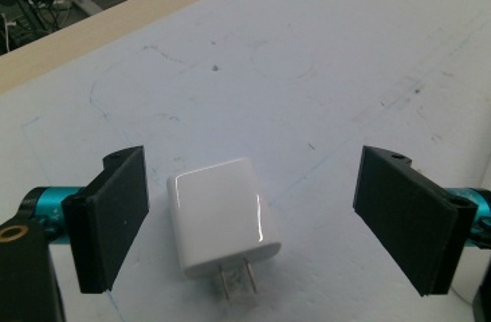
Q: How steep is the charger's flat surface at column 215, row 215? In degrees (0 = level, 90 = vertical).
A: 3 degrees.
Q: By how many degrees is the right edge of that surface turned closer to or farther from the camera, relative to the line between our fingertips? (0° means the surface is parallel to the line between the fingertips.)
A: Closer by 5 degrees.
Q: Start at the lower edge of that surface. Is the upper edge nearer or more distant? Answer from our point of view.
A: More distant.
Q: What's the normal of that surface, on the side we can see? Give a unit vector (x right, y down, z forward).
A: x=-0.03, y=-0.50, z=-0.87
